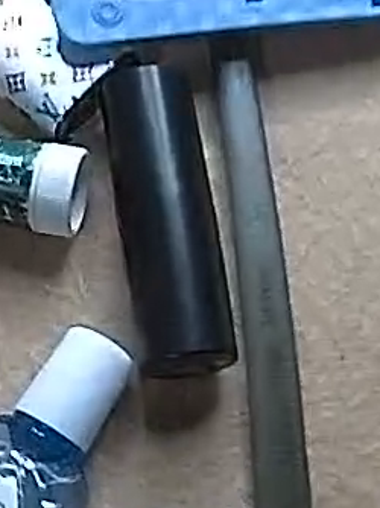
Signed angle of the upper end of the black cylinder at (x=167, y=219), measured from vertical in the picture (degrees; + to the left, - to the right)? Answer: 11
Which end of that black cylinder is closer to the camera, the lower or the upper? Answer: The lower end
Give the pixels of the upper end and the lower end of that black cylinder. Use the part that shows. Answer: (x=132, y=59) and (x=196, y=379)
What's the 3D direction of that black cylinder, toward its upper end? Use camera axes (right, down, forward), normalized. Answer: [-0.19, -0.94, 0.28]
